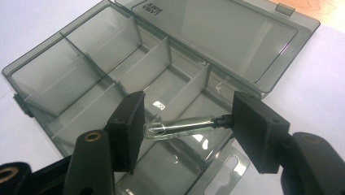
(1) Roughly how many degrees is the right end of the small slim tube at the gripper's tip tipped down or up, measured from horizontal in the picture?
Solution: 9 degrees up.
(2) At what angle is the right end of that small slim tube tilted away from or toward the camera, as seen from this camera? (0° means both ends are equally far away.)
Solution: 3 degrees away from the camera.
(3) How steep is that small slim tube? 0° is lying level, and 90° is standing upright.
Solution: 1 degree.
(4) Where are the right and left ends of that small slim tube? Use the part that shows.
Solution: column 216, row 122 and column 144, row 133
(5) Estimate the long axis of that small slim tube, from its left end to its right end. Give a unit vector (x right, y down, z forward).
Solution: x=0.99, y=-0.15, z=0.03
